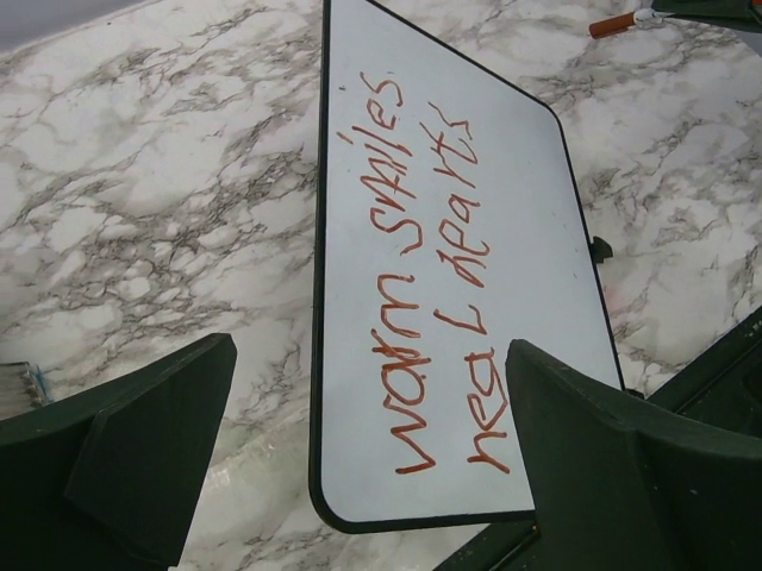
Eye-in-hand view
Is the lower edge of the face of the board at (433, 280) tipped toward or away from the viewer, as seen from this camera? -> Toward the viewer
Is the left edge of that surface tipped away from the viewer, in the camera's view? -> No
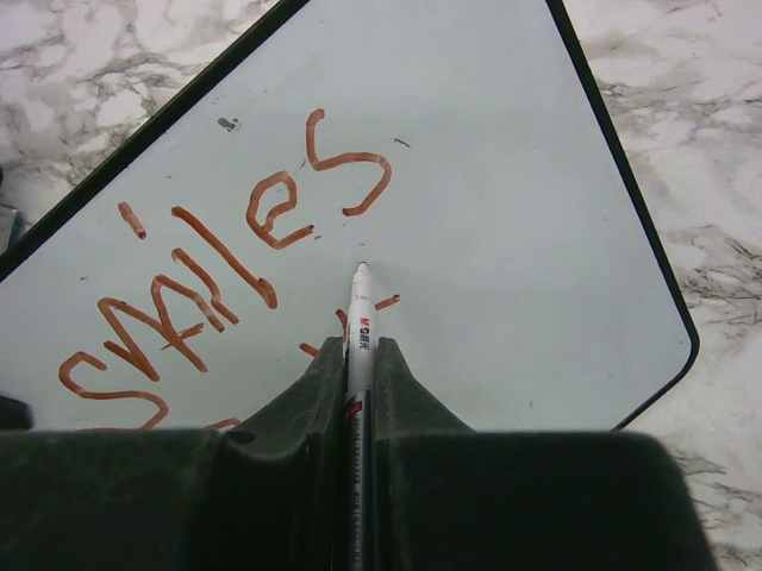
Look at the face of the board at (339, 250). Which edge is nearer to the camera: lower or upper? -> The upper edge
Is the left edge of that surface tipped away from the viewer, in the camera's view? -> No
